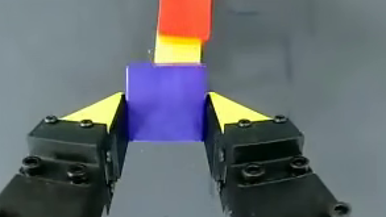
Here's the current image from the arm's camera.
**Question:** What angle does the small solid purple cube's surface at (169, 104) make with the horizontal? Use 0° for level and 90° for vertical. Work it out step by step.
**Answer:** Normal (right, down, forward): x=0.08, y=0.21, z=-0.97
Up: x=0.03, y=0.10, z=-0.99
Result: 7°

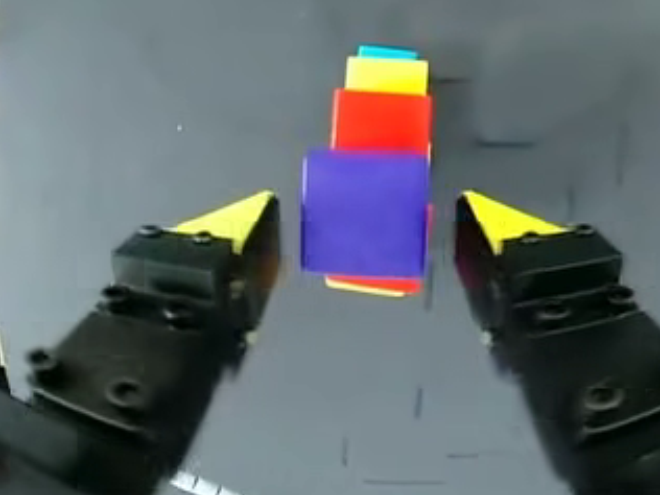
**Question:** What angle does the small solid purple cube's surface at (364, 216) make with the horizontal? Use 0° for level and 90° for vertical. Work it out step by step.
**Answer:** Normal (right, down, forward): x=-0.19, y=0.31, z=-0.93
Up: x=-0.19, y=0.28, z=-0.94
Result: 2°

